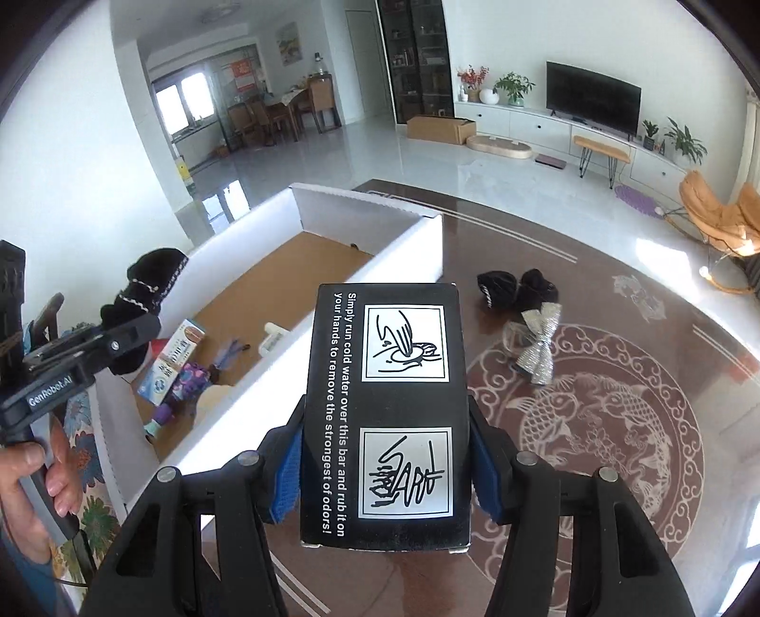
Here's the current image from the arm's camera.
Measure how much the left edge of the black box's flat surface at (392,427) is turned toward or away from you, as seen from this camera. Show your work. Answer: Normal (right, down, forward): [-0.06, -0.50, -0.86]
Result: Away by 1 degree.
